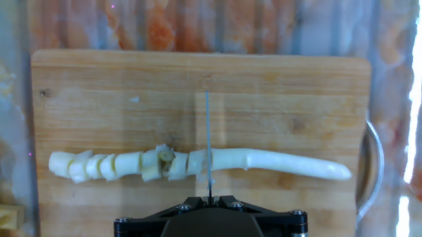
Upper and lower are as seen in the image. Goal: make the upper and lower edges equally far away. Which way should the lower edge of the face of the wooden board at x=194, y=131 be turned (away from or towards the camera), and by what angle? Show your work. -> Normal (right, down, forward): [0.00, 0.12, -0.99]
Result: turn it towards the camera by 9°
